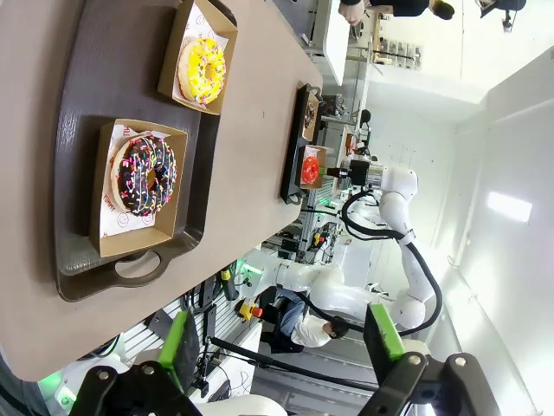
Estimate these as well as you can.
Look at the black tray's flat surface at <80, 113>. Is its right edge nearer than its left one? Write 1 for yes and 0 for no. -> 0
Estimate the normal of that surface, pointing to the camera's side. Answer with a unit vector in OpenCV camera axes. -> x=0.93, y=0.22, z=-0.30
